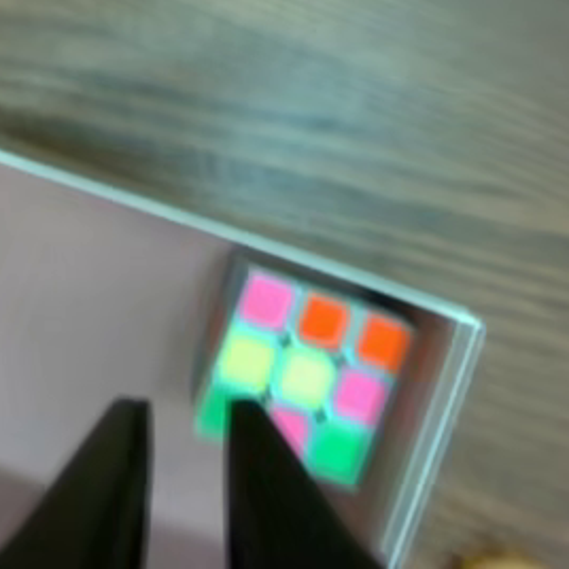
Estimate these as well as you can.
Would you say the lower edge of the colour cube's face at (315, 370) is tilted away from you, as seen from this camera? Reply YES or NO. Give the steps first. Normal (right, down, forward): [0.14, 0.17, -0.97]
Result: YES
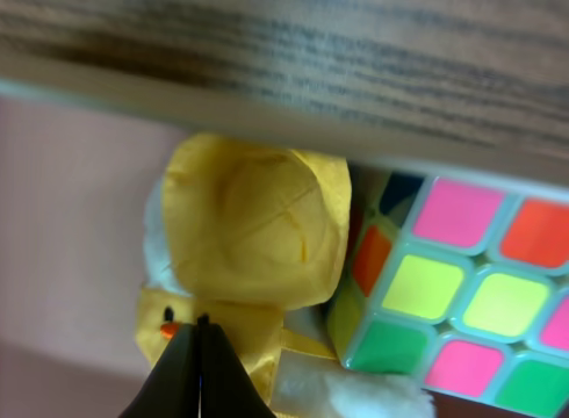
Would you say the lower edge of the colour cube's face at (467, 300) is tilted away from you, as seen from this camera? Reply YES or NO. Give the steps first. Normal (right, down, forward): [0.13, 0.32, -0.94]
Result: YES
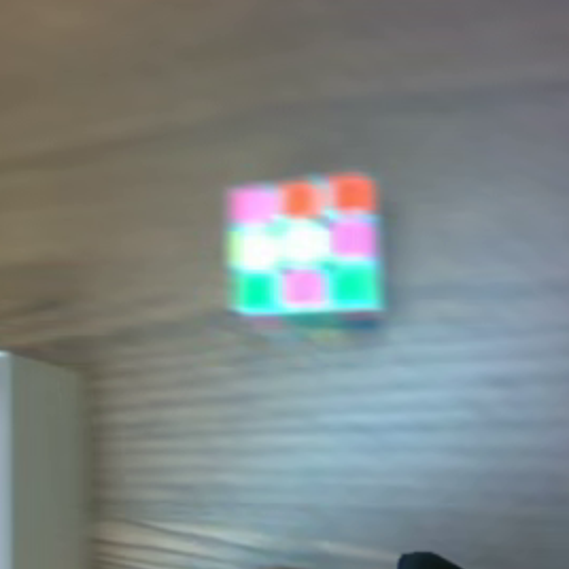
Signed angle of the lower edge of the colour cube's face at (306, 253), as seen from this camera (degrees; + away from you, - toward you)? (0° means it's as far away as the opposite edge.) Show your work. Normal (right, down, forward): [-0.18, -0.23, -0.95]
Result: -16
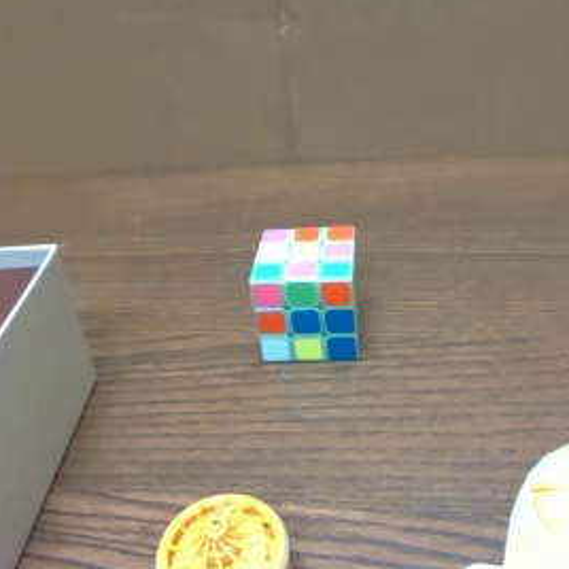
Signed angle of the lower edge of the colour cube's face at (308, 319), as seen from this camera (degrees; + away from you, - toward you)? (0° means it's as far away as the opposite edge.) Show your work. Normal (right, down, forward): [-0.06, 0.57, -0.82]
Result: 38
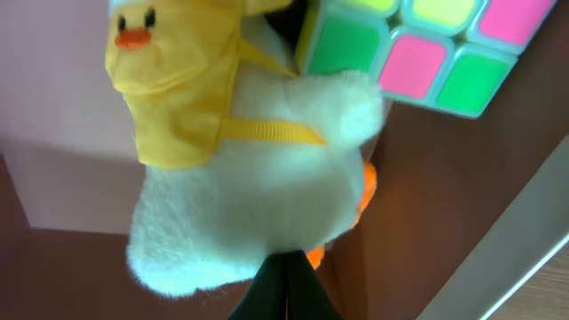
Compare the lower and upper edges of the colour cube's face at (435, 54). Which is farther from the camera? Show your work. Normal (right, down, forward): [0.03, 0.56, -0.83]
Result: Lower
